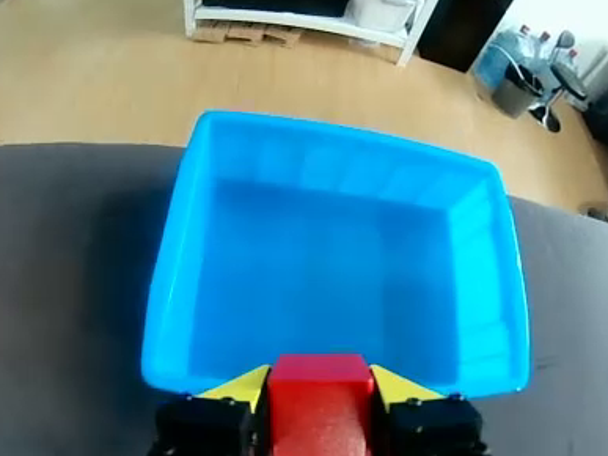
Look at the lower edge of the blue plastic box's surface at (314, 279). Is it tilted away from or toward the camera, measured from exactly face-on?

toward

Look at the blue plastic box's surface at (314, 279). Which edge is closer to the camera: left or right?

left

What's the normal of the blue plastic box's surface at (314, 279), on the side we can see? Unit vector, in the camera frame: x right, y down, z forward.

x=0.17, y=-0.40, z=-0.90

